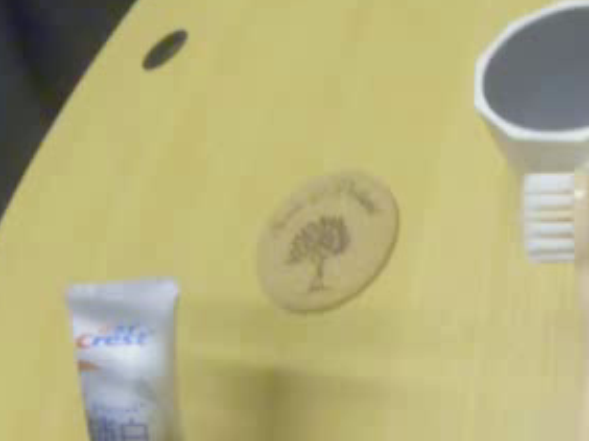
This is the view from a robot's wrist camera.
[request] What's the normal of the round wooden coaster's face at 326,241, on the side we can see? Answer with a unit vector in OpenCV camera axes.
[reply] (-0.52, -0.52, -0.68)
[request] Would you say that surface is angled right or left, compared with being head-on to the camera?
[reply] Left.
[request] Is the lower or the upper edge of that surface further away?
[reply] Upper.
